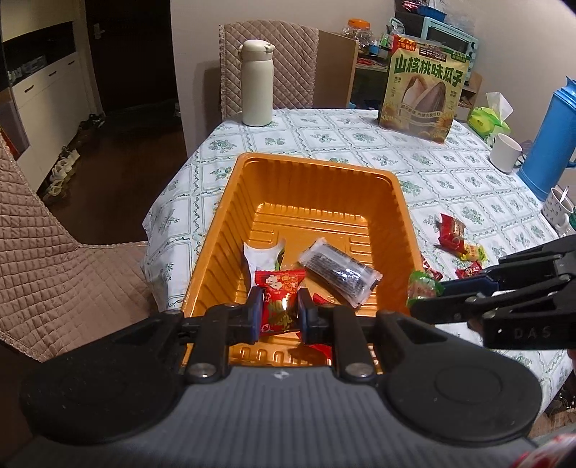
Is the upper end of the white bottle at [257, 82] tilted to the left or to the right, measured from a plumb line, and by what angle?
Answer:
0 deg
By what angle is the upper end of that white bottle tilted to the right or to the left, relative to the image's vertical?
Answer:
1 deg to the right
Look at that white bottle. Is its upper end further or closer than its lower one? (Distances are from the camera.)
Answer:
Closer
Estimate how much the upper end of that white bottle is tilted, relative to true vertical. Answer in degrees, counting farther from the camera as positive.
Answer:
0
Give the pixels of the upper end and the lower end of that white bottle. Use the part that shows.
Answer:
[258, 39] and [256, 126]
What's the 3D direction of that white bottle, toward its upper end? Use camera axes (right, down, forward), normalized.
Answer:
x=0.07, y=-0.66, z=-0.75
